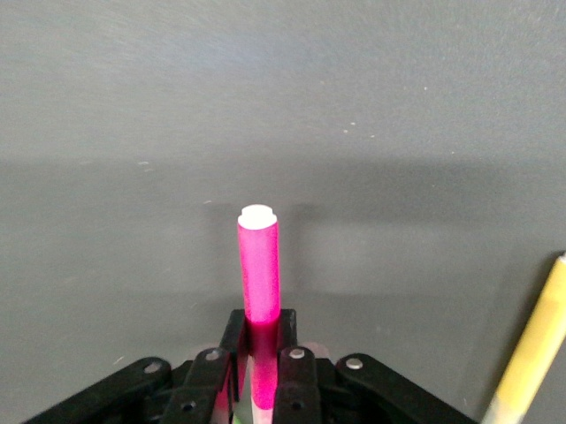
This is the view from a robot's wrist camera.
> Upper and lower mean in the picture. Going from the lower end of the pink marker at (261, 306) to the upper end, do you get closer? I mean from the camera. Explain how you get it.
Ends: upper (256, 205); lower (265, 423)
Axis, lower to upper (right, down, forward): x=-0.01, y=-0.95, z=-0.32
Result: Yes
